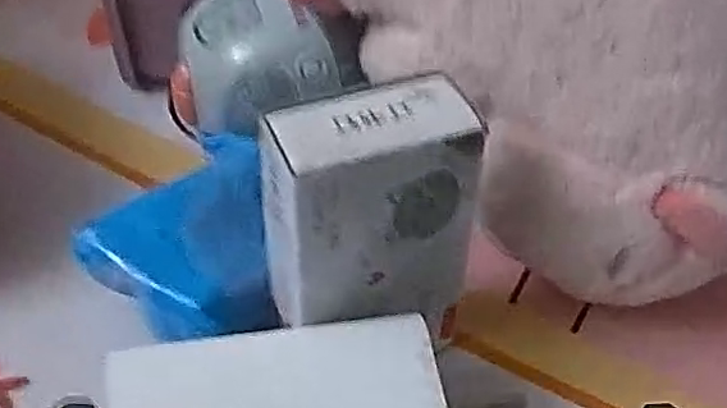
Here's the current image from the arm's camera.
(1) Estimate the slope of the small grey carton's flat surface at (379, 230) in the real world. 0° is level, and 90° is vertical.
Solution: 84°
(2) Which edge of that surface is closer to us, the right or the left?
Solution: Left
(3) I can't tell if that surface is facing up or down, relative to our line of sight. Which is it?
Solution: Down
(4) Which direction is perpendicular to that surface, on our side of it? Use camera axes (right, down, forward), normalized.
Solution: [0.35, 0.62, -0.70]
